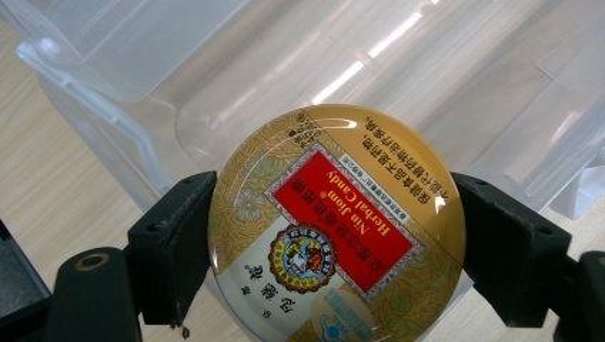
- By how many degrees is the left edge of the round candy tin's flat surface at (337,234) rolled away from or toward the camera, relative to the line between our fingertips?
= Away by 2°
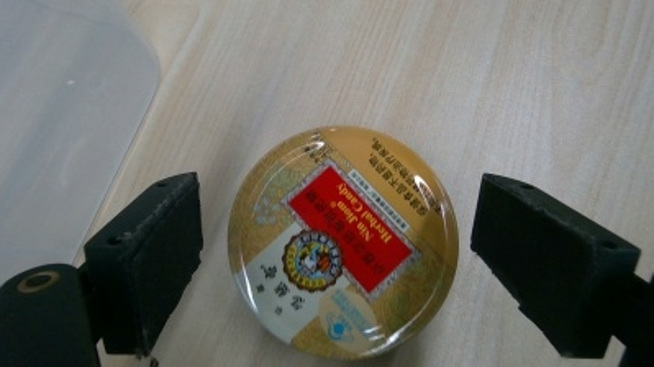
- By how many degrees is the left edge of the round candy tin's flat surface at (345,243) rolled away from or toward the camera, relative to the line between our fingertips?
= Away by 3°
